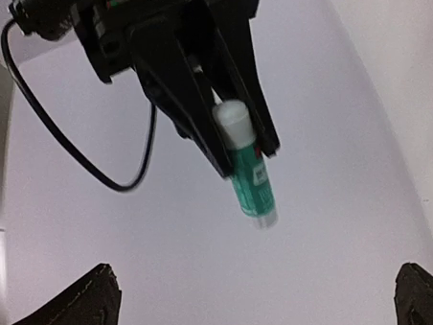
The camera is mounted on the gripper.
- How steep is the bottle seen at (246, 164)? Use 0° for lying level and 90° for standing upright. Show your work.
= Ends: upper (229, 100); lower (264, 228)
Axis, lower to upper (right, down, forward): (-0.27, -0.90, -0.33)
Up: (-0.95, 0.25, 0.16)
Result: 1°
